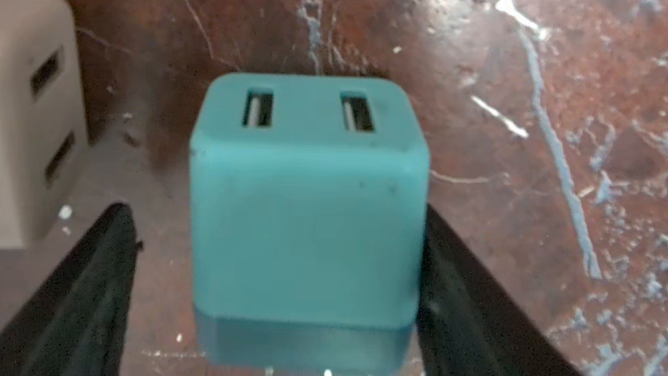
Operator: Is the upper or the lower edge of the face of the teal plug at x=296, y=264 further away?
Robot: Lower.
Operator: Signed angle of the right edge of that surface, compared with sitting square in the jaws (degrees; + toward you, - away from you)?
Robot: 4
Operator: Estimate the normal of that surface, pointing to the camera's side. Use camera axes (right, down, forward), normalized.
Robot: (0.07, 0.61, -0.79)
